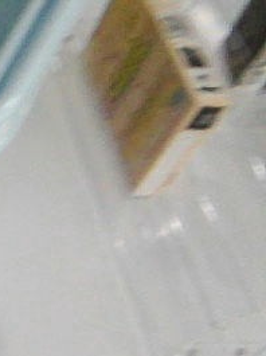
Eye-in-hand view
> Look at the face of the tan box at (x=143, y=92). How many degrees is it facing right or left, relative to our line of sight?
59° left
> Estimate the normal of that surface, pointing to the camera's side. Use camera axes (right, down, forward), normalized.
x=-0.85, y=-0.07, z=-0.52
